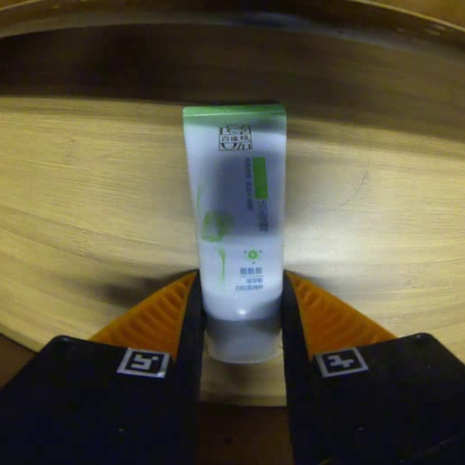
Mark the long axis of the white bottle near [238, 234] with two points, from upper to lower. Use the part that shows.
[232, 105] and [246, 362]

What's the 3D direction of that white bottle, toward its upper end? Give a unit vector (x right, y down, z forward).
(-0.05, -0.98, -0.20)

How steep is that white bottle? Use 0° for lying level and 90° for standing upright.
5°

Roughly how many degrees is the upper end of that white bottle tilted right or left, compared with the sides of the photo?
3° left

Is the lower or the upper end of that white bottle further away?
the lower end

